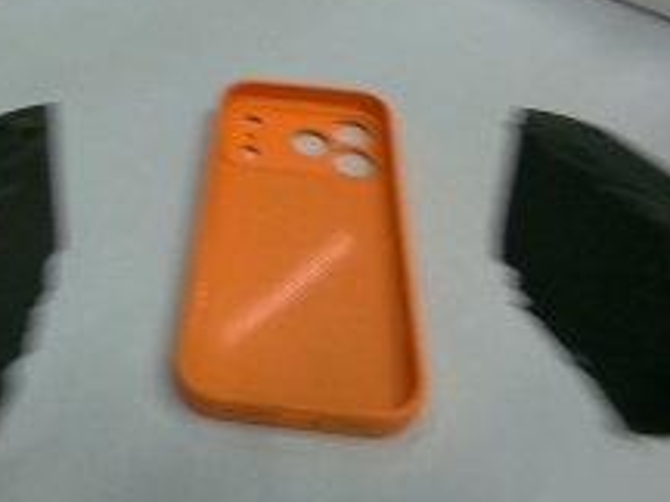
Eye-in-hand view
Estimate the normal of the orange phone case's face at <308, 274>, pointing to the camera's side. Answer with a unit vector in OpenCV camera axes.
x=0.17, y=-0.63, z=-0.76
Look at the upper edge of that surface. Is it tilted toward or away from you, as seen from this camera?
away from me
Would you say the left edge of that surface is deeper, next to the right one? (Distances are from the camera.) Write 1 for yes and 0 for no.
0
